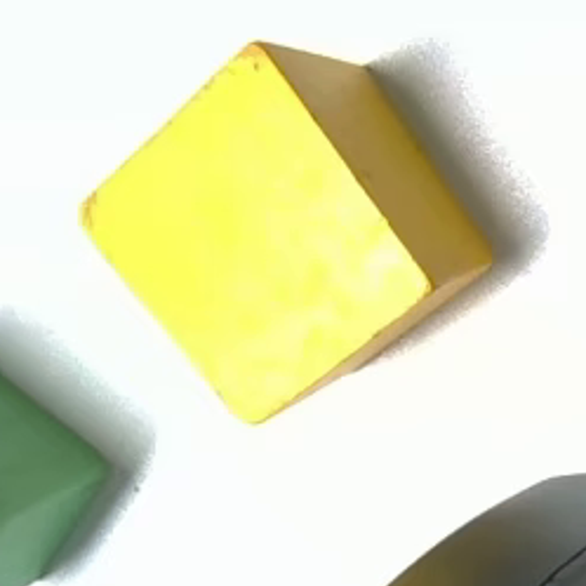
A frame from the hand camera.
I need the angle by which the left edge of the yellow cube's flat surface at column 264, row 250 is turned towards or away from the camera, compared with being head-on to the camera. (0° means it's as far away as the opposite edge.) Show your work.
Normal (right, down, forward): x=-0.41, y=0.16, z=-0.90
Result: 26 deg away
